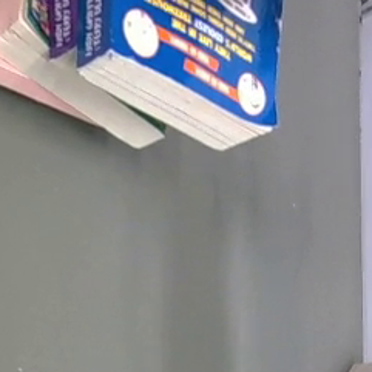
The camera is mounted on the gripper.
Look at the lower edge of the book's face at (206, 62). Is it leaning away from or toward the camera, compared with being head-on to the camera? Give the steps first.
Normal (right, down, forward): [0.80, -0.23, -0.56]
Result: Toward.
